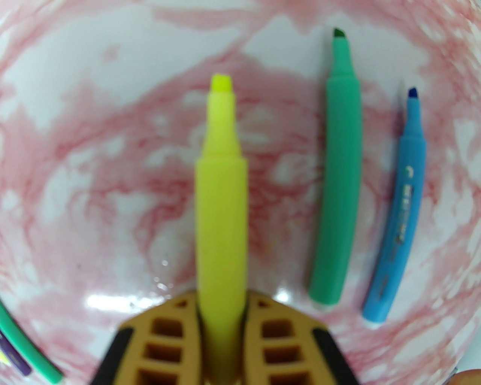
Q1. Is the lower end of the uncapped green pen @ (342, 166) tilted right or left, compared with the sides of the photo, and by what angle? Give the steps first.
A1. Ends: lower (323, 304); upper (335, 28)
Result: 3° left

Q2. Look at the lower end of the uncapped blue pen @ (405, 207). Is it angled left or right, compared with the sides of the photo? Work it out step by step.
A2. Ends: lower (369, 323); upper (411, 87)
Result: left

